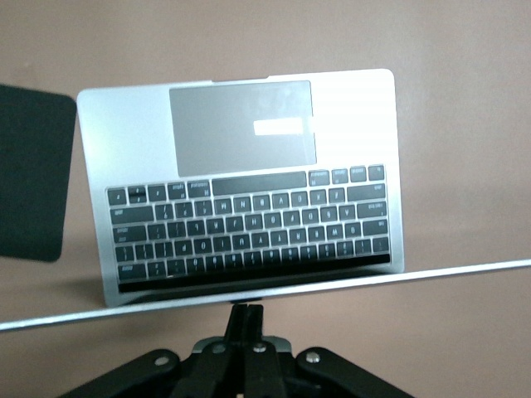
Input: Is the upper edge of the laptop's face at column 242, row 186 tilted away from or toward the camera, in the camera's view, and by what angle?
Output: 2° toward
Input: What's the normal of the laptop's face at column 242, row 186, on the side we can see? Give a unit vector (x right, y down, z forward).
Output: (0.08, 0.07, -0.99)
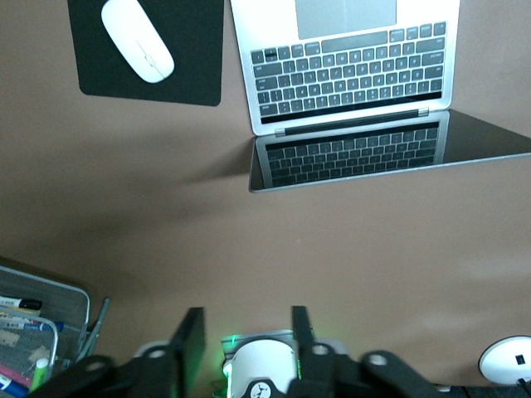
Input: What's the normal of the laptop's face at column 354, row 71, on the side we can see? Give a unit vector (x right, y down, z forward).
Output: (0.02, 0.41, -0.91)
